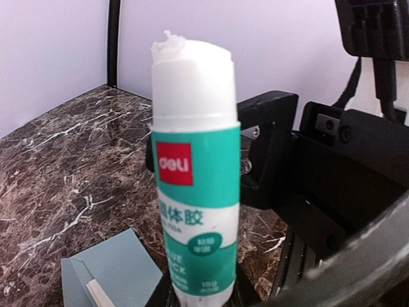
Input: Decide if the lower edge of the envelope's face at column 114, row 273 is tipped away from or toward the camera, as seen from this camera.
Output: Toward
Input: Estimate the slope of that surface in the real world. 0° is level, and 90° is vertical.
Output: 2°
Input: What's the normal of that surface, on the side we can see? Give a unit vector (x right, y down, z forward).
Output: x=0.19, y=-0.75, z=-0.64
